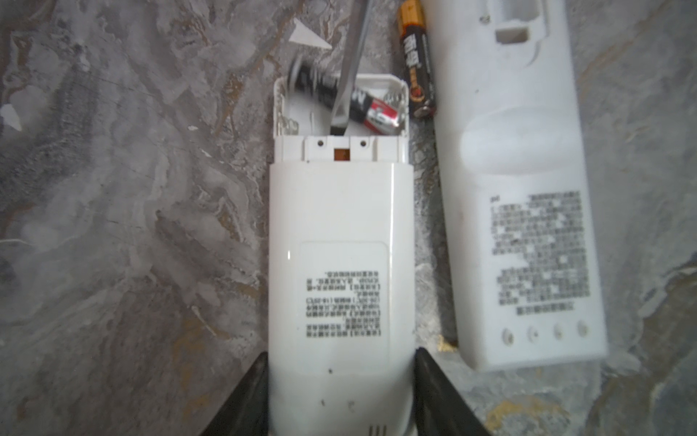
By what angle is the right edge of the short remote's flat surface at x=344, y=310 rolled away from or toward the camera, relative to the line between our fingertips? away by 2°
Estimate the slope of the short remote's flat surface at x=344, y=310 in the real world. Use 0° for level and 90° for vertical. 2°
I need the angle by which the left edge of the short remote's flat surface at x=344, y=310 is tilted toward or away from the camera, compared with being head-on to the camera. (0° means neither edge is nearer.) toward by 3°
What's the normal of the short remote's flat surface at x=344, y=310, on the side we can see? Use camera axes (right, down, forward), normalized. [0.07, -0.08, -0.99]
